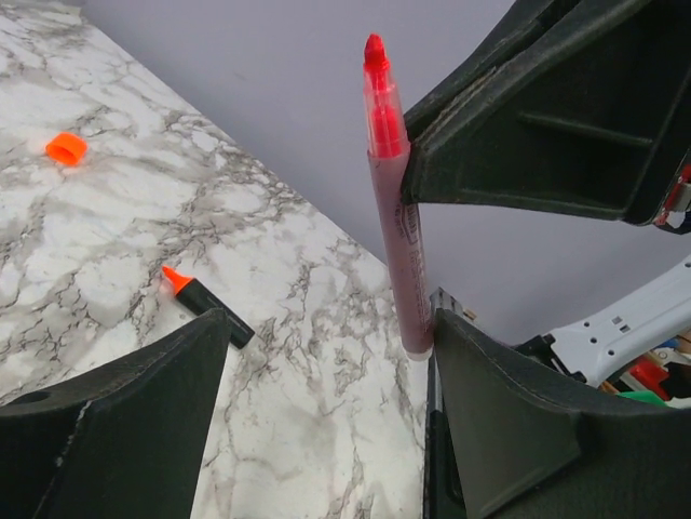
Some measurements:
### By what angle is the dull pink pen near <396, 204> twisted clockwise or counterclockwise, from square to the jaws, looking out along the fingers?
Counterclockwise by 12°

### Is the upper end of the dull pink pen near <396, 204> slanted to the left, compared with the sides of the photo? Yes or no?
Yes

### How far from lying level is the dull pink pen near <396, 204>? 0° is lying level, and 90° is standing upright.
40°

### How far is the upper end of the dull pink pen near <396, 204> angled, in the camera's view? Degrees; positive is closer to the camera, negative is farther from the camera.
34

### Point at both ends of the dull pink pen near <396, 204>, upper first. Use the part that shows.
<369, 35> and <421, 360>

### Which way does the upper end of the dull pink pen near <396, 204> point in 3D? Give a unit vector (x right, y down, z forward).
x=-0.21, y=-0.79, z=-0.58

